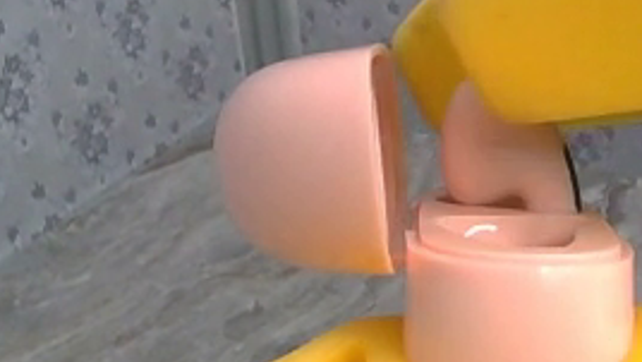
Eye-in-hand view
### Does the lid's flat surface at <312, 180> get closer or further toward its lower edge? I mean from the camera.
Further.

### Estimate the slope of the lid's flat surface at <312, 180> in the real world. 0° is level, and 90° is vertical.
75°.

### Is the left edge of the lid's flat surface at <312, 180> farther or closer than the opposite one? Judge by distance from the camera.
Farther.

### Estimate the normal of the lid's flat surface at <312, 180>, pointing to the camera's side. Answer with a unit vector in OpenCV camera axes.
[-0.51, 0.26, -0.82]

